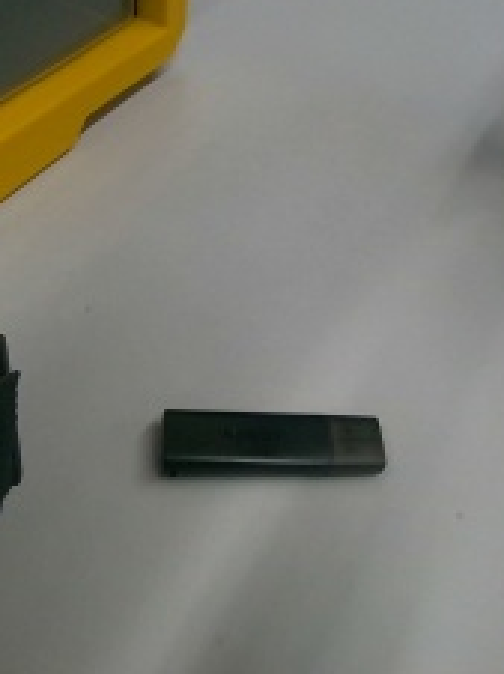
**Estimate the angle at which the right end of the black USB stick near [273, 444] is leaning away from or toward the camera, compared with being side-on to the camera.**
away from the camera by 11 degrees

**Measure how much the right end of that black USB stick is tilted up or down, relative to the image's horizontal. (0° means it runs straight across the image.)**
down by 2 degrees

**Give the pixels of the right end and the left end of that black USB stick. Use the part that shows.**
[383, 448] and [164, 440]

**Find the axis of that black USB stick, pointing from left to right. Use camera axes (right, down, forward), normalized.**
x=0.99, y=0.07, z=0.14

